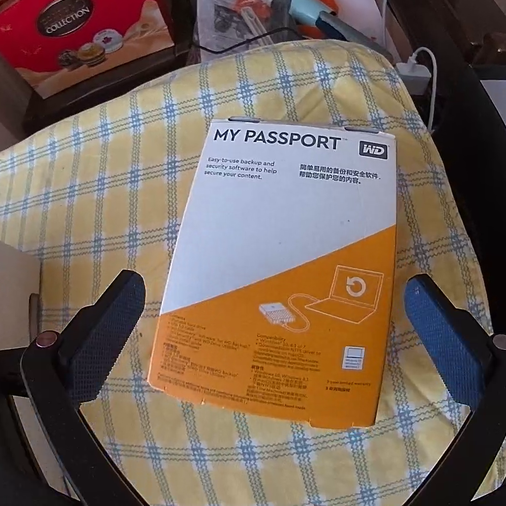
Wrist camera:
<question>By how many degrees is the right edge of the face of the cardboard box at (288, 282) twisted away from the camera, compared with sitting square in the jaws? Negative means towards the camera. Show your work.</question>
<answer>Normal (right, down, forward): [-0.17, -0.21, -0.96]
Line between the fingertips: [1.00, 0.01, -0.07]
Result: -6</answer>
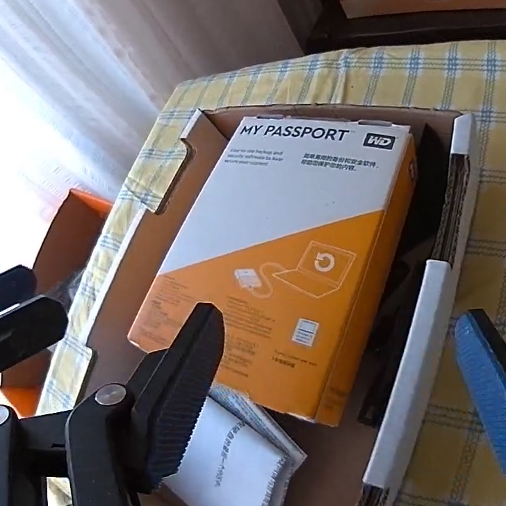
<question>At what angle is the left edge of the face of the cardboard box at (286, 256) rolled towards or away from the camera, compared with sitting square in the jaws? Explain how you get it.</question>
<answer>Normal (right, down, forward): [-0.41, -0.45, -0.79]
Line between the fingertips: [0.98, 0.02, -0.20]
Result: 14 deg away from the camera.</answer>
